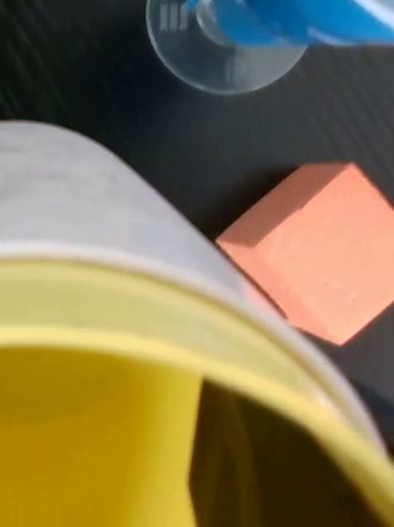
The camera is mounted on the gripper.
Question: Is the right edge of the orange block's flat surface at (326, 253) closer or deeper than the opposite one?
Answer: deeper

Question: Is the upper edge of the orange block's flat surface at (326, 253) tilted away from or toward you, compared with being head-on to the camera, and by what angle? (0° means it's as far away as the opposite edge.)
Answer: toward by 3°

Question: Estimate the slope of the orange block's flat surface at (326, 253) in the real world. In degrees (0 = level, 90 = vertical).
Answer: 4°

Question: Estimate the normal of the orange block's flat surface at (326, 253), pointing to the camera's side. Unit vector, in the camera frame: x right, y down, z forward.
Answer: [0.27, 0.06, -0.96]

